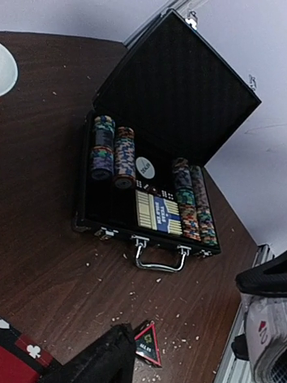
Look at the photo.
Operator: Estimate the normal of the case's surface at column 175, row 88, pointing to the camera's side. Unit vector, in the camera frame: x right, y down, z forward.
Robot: [0.30, 0.61, -0.73]
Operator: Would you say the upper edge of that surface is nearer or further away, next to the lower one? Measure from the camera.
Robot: Nearer.
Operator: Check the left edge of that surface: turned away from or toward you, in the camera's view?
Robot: Toward me.
